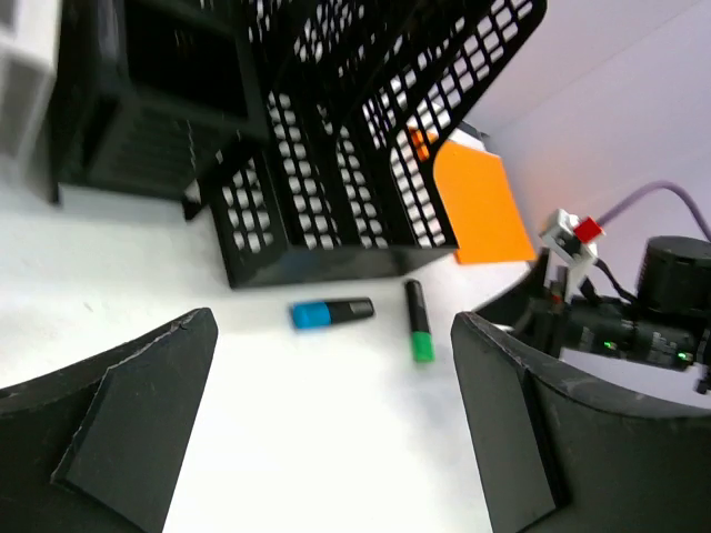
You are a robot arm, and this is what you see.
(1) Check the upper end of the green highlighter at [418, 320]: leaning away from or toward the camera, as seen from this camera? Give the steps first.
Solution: Ends: upper [411, 279]; lower [425, 363]
Axis, lower to upper (right, down, forward): x=-0.10, y=-0.90, z=0.43
Result: away
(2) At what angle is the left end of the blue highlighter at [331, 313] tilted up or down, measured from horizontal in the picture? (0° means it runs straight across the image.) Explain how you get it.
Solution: Ends: left [290, 319]; right [373, 307]
Result: 8 degrees down
